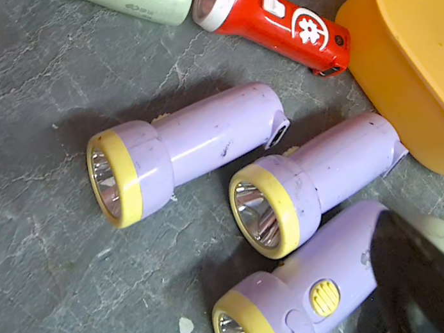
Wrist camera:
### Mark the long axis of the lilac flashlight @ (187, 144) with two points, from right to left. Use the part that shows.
(279, 100) and (93, 189)

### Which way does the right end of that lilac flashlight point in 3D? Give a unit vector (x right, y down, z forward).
(0.74, -0.37, 0.56)

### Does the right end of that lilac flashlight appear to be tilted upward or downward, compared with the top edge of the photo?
Upward.

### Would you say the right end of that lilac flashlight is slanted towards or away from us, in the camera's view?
Away from us.

